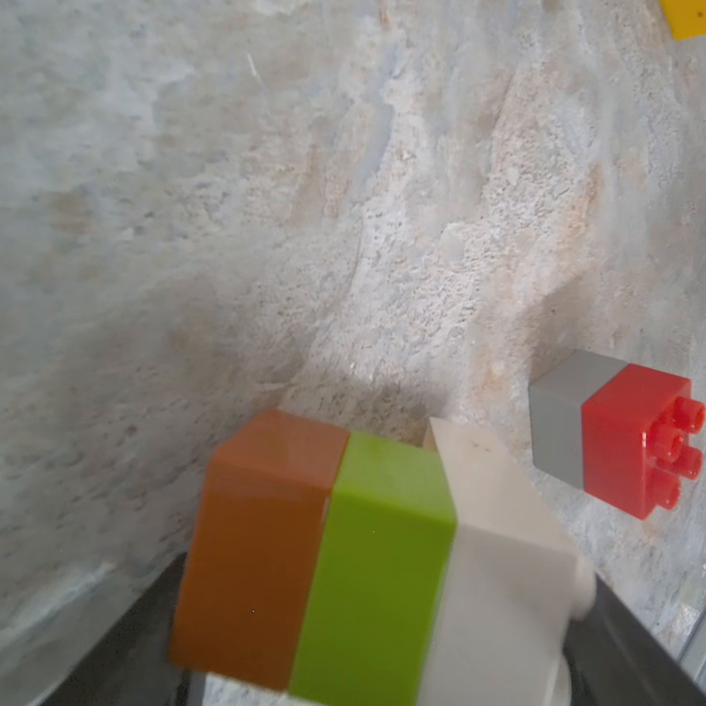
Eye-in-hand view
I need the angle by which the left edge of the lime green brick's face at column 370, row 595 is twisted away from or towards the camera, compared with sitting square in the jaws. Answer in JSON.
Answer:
{"direction": "towards", "degrees": 2}
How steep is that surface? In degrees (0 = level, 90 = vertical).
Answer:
38 degrees
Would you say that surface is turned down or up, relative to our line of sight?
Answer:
down
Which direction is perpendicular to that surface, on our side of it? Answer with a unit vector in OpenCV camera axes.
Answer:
x=-0.02, y=0.08, z=-1.00
